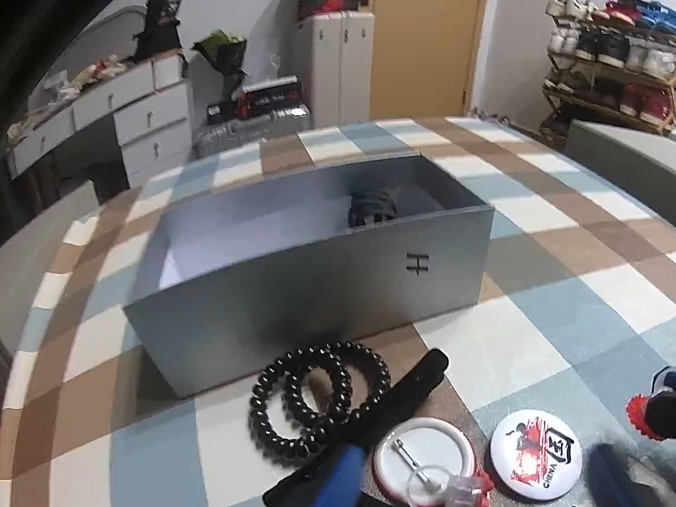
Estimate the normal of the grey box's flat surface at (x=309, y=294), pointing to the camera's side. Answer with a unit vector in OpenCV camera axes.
[0.22, 0.50, -0.84]
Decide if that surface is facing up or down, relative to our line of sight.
Down.
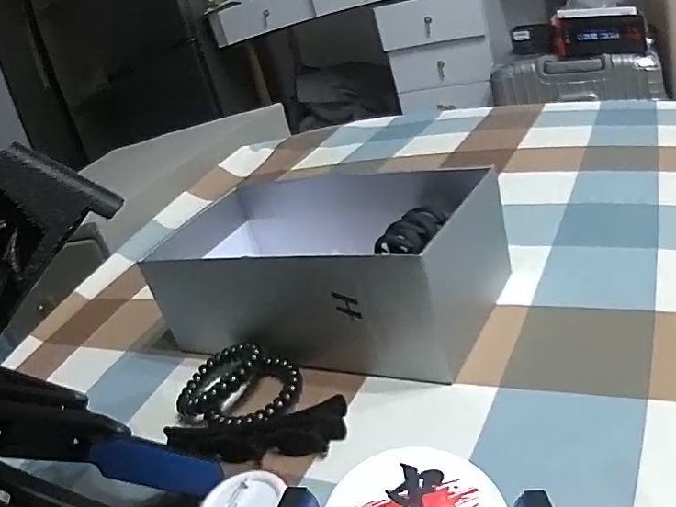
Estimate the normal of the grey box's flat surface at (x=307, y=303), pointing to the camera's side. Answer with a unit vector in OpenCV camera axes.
[-0.49, 0.49, -0.72]
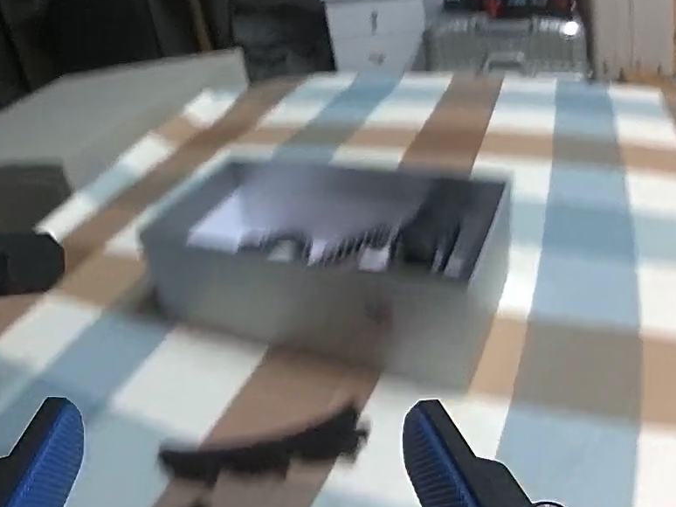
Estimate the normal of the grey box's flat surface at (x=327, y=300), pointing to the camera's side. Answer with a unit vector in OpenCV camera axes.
[-0.41, 0.54, -0.73]
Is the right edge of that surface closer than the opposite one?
Yep.
